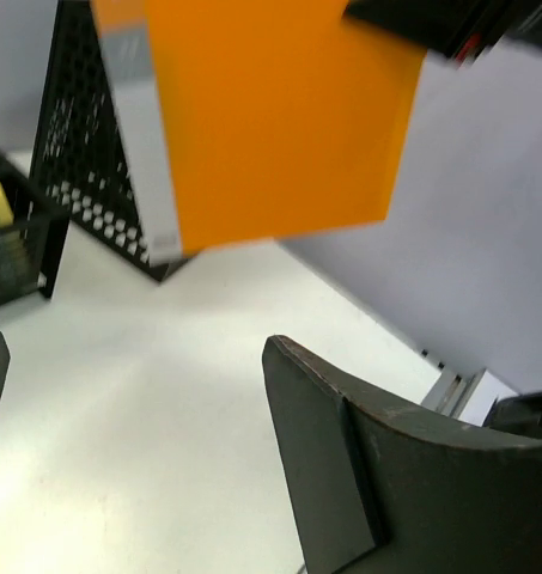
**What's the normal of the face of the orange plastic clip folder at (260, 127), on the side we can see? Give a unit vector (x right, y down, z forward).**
x=0.35, y=0.46, z=-0.82

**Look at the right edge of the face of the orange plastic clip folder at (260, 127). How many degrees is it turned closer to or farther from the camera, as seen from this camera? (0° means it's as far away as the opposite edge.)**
Farther by 20 degrees

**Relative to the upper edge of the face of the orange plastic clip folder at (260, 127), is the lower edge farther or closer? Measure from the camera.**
Farther

